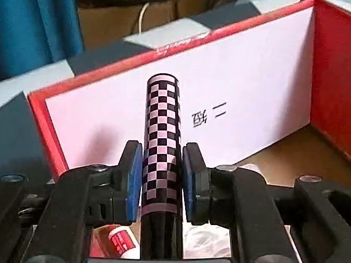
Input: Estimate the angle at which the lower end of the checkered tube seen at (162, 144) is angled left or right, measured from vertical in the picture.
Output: 1 degree left
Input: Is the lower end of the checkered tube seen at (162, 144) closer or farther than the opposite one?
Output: closer
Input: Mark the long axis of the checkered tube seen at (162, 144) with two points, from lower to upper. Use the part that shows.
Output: (160, 215) and (164, 74)
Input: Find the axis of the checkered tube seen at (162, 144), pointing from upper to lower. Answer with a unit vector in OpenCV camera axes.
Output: [0.01, 0.71, -0.71]
